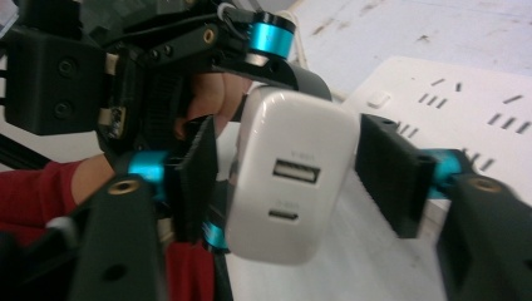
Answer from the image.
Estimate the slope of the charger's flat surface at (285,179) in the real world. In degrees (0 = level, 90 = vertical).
67°.
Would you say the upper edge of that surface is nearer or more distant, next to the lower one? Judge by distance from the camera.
Nearer.
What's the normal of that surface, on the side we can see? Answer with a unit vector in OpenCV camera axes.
[0.05, 0.27, -0.96]
